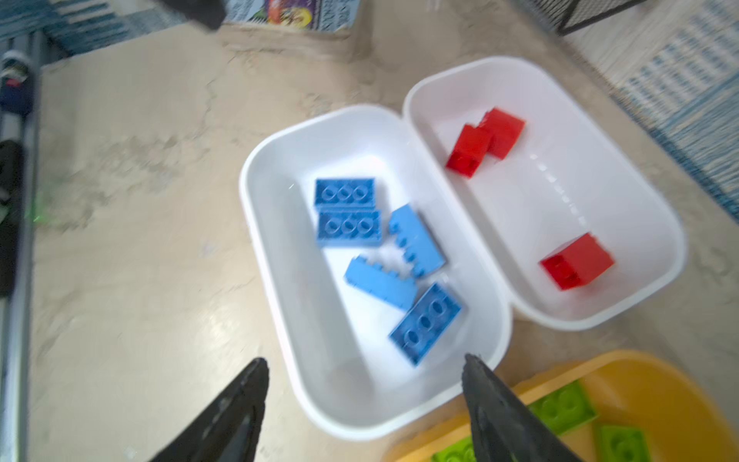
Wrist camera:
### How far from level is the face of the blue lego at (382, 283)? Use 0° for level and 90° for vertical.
1°

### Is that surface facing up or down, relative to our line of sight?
up

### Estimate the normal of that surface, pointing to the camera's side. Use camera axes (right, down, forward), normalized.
x=-0.02, y=-0.35, z=-0.94

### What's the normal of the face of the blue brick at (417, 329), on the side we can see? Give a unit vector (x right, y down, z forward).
x=-0.01, y=-0.33, z=-0.94

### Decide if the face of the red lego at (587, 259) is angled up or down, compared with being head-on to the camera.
up

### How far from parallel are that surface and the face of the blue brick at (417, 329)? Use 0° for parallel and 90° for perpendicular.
4°

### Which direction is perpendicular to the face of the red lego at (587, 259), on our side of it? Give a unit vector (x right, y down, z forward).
x=-0.01, y=-0.40, z=-0.92

